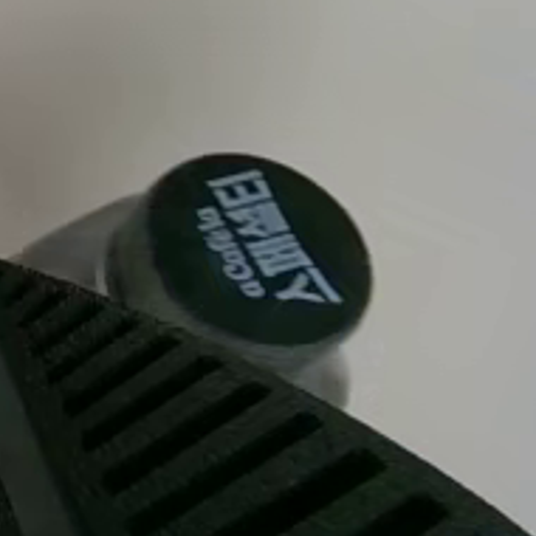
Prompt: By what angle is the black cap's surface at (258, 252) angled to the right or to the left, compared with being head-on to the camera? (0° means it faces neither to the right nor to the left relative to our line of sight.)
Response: 24° right.

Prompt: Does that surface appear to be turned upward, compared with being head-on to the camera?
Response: Yes.

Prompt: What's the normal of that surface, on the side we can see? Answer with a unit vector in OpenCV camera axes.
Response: (0.38, -0.41, -0.83)

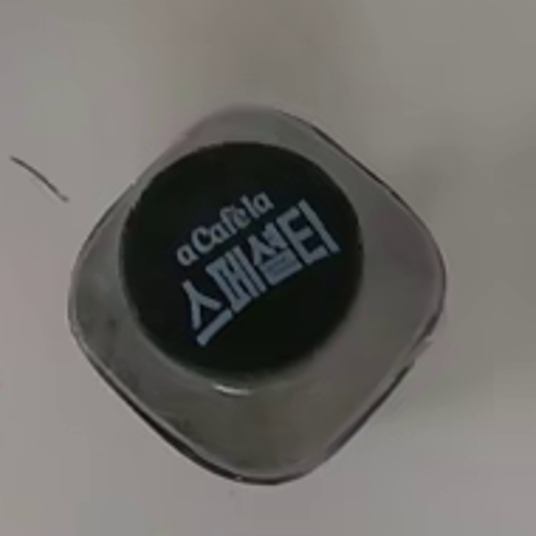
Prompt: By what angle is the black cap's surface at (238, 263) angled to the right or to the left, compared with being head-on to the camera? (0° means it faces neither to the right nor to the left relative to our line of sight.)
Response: 2° left.

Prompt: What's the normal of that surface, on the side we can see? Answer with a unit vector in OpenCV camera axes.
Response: (-0.01, -0.11, -0.99)

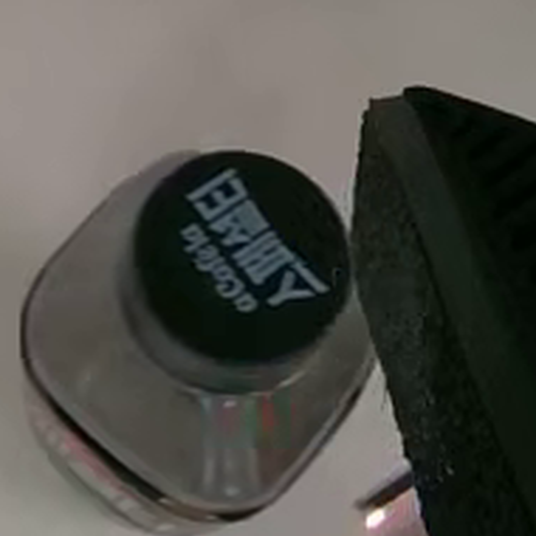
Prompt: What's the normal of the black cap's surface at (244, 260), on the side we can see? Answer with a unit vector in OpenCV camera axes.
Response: (0.19, -0.28, -0.94)

